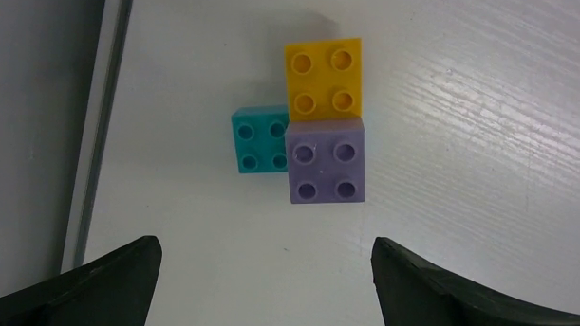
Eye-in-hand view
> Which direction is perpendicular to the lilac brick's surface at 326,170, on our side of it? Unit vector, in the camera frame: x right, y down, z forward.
x=-0.13, y=0.32, z=-0.94
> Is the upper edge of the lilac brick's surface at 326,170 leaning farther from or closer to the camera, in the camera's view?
closer
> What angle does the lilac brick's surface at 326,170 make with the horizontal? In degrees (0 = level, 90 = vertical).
1 degree
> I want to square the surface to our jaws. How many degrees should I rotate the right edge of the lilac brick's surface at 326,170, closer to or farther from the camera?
turn it farther from the camera by 9 degrees
